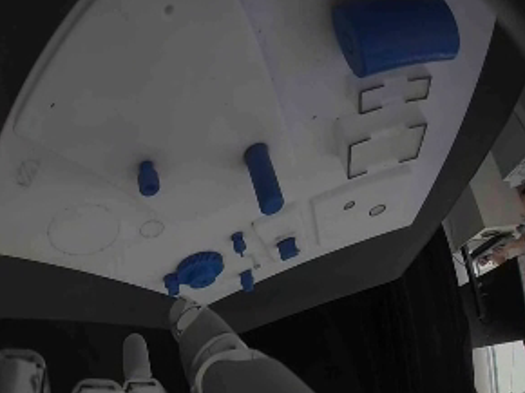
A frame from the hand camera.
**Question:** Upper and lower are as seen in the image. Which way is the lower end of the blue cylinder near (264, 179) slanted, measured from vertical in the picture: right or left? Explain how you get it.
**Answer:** Ends: lower (274, 213); upper (252, 145)
Result: right

